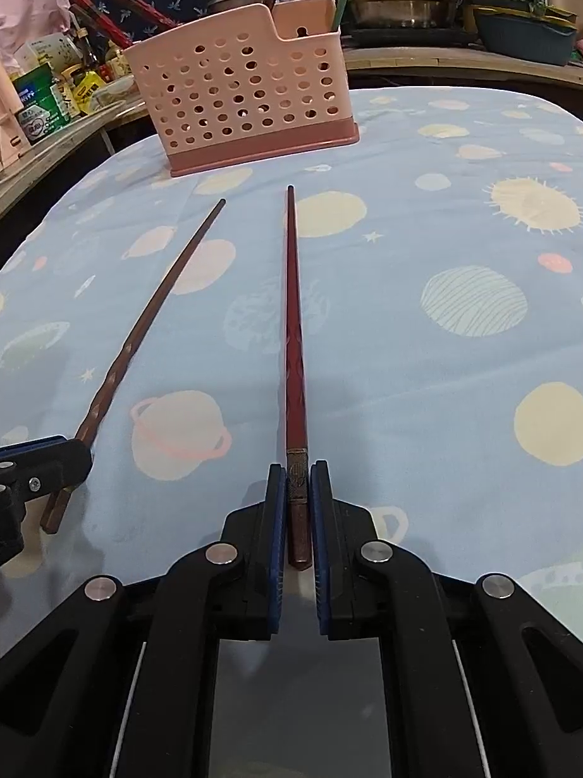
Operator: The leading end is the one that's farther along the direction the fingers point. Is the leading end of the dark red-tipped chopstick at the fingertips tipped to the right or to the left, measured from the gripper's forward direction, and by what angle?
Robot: left by 2°
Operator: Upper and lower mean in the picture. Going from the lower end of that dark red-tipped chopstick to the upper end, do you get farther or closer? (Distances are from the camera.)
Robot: farther
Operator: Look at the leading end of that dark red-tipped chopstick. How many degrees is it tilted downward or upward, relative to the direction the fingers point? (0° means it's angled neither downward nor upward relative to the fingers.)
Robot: up by 37°
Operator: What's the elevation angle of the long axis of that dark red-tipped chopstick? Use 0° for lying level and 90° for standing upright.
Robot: 2°
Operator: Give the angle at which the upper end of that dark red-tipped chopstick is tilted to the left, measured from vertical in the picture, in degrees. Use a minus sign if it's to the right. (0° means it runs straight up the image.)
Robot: 1
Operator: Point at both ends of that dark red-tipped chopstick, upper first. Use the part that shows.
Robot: (290, 186) and (299, 569)
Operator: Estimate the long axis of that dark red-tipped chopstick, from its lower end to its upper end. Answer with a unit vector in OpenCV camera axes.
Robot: x=-0.01, y=-0.80, z=0.60
